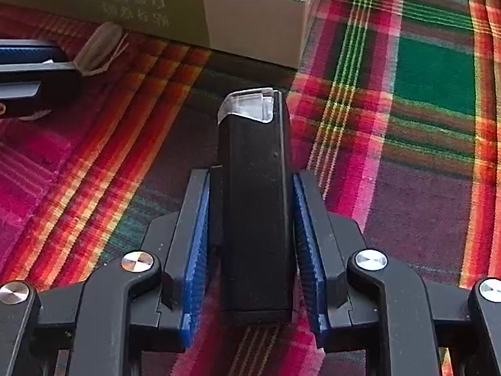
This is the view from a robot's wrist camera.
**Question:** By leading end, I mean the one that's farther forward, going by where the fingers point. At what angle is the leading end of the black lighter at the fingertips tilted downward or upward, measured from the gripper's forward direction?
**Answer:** upward by 41 deg

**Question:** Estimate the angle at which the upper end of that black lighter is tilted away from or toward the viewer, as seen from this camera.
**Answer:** away from the viewer by 18 deg

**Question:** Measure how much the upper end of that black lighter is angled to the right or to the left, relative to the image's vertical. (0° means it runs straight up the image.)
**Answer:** to the left by 1 deg

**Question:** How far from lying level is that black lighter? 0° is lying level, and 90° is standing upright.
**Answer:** 5 deg

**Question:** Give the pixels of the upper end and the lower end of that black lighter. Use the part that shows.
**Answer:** (252,89) and (257,324)

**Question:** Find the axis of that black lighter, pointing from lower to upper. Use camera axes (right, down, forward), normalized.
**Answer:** [-0.02, -0.94, 0.33]

